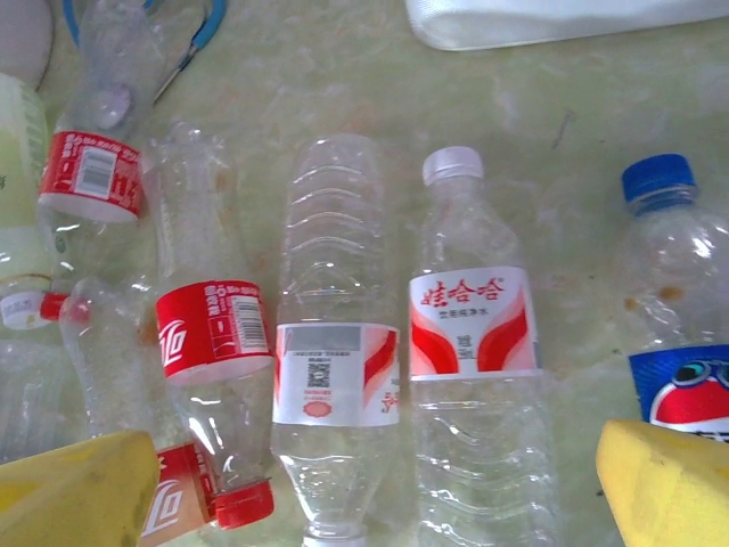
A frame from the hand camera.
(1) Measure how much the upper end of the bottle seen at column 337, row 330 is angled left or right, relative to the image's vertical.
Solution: right by 1 deg
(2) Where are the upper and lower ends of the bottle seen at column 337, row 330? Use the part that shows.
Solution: column 339, row 134 and column 335, row 546
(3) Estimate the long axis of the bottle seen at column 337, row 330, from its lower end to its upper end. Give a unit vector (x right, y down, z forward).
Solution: x=0.00, y=-0.98, z=0.22
